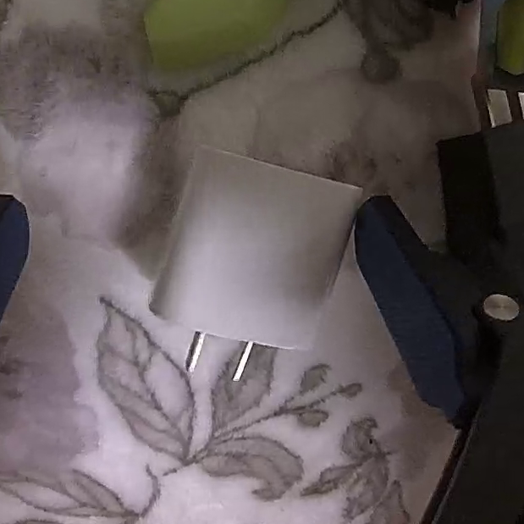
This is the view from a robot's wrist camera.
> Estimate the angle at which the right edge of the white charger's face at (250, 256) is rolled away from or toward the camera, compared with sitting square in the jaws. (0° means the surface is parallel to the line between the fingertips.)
away from the camera by 2 deg
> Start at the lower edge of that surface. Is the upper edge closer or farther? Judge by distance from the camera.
closer
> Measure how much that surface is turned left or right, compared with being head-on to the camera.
right by 10 deg
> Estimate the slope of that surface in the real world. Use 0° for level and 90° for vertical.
1 deg
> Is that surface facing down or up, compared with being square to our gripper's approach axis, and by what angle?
up by 23 deg
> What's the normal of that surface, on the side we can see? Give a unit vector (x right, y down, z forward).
x=0.19, y=0.24, z=-0.95
